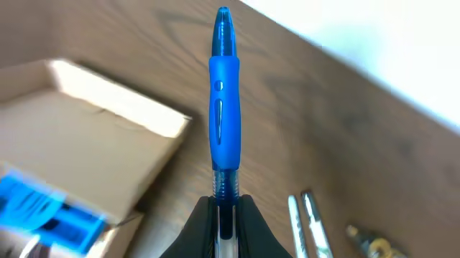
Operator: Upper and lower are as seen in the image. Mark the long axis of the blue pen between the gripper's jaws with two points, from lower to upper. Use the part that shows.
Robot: <227, 257> and <224, 6>
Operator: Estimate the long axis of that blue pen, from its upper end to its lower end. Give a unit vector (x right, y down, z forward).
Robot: (0.01, 1.00, 0.10)
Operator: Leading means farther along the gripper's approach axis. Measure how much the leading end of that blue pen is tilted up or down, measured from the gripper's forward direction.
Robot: 71 degrees up
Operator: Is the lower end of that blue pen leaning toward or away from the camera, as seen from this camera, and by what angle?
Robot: 8 degrees away from the camera
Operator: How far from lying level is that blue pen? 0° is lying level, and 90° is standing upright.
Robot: 19 degrees
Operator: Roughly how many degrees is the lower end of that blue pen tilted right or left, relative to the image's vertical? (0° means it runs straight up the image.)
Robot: 1 degree right
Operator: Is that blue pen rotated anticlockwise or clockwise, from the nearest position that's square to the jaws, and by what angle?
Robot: 1 degree anticlockwise
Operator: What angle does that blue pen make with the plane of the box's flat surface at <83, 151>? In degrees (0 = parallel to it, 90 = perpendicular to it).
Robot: 55 degrees
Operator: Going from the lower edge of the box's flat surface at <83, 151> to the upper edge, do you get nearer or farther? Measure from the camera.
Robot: farther
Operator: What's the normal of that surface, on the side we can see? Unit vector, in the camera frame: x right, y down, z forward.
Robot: (0.33, -0.77, -0.54)
